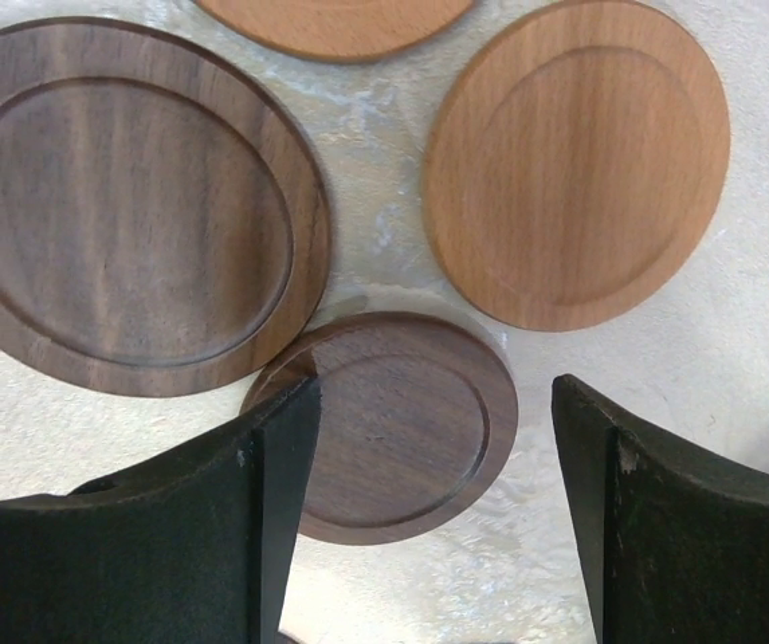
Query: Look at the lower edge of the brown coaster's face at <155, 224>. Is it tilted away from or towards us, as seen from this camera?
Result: Away from us
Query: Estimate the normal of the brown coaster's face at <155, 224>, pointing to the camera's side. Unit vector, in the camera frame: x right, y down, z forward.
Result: x=0.18, y=0.47, z=-0.87
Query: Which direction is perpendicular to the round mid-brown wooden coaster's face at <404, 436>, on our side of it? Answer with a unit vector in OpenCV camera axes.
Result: x=0.11, y=0.45, z=-0.89
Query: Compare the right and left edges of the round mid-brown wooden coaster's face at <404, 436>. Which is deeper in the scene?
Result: The right edge
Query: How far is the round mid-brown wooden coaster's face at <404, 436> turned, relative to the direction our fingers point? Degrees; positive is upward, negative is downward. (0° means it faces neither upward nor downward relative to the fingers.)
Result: 23
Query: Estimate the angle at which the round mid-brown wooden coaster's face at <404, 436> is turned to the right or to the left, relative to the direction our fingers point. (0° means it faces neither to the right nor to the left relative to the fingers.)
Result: 13 degrees to the right
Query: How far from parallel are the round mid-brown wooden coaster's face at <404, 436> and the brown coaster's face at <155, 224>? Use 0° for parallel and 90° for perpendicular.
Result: 4 degrees
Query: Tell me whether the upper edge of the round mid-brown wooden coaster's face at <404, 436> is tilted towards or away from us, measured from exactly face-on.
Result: Towards us
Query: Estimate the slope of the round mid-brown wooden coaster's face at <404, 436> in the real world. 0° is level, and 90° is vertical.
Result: 3 degrees
